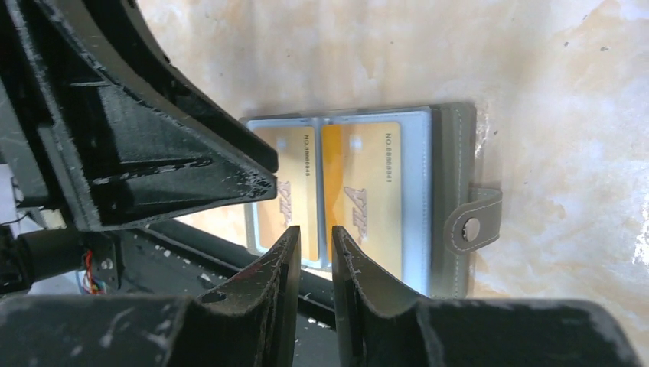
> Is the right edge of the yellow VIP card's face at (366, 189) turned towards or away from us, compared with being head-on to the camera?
towards
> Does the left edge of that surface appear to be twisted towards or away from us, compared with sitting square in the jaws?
away
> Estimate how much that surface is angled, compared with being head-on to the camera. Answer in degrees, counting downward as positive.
11
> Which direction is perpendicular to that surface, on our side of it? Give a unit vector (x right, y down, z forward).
x=-0.68, y=0.15, z=-0.72
